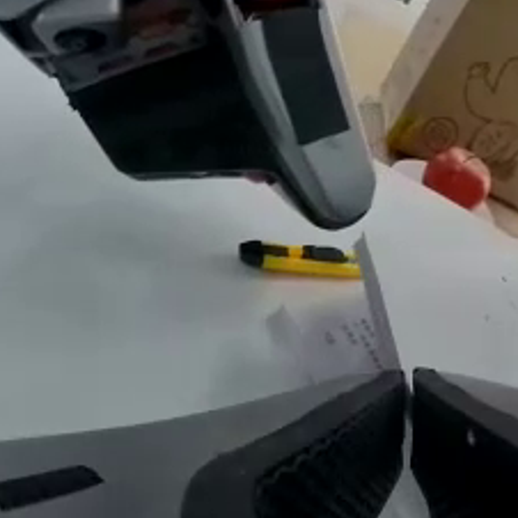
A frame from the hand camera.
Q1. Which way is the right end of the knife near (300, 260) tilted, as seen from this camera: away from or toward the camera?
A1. away

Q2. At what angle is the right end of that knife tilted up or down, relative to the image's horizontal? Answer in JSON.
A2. {"direction": "down", "degrees": 5}

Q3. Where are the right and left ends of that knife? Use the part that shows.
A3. (359, 266) and (238, 254)

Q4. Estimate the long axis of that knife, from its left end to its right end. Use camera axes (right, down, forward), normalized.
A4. [0.97, 0.10, 0.24]

